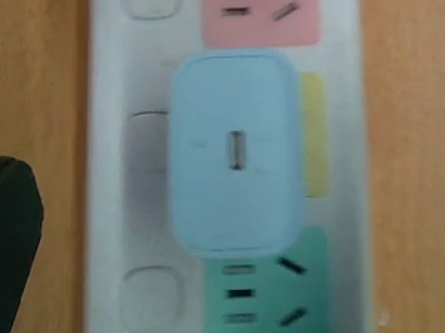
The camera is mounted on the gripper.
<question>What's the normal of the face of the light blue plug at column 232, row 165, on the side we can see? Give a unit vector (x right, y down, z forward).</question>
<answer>[-0.10, 0.17, -0.98]</answer>
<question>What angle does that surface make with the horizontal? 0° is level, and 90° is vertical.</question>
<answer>1°</answer>
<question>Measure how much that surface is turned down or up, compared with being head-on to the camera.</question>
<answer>10° down</answer>
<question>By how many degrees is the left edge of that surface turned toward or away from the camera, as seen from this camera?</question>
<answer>5° away from the camera</answer>
